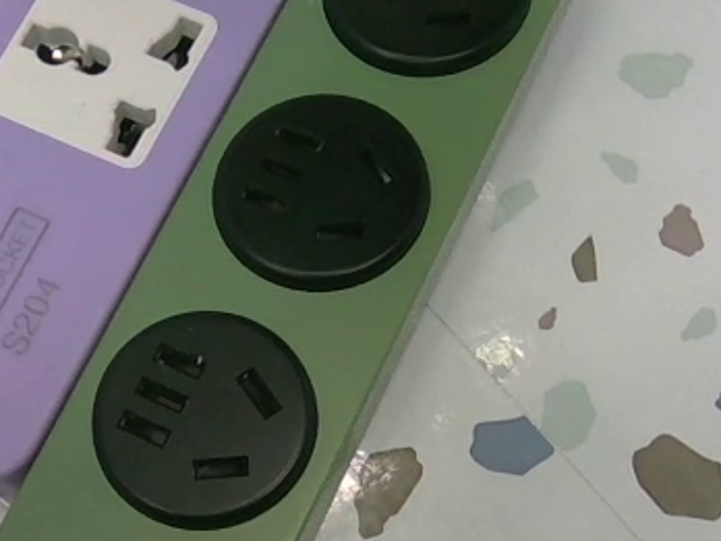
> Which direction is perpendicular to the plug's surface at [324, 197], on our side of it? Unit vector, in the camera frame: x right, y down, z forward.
[0.09, -0.46, -0.89]
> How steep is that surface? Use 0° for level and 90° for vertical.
1°
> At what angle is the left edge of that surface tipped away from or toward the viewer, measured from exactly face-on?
3° toward
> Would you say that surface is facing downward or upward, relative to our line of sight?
up
